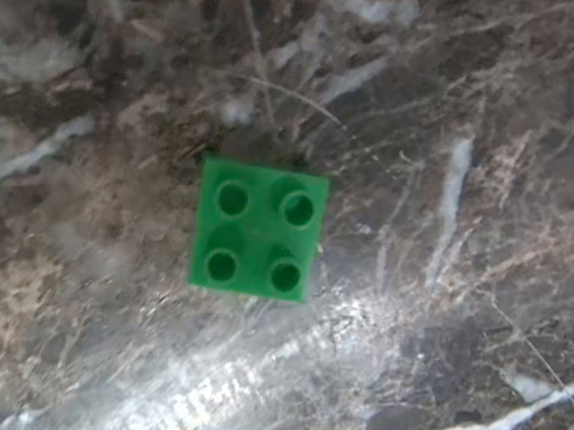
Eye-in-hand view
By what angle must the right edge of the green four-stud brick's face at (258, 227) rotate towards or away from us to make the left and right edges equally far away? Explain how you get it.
Normal (right, down, forward): x=0.17, y=0.20, z=-0.96
Result: turn it 7° towards us
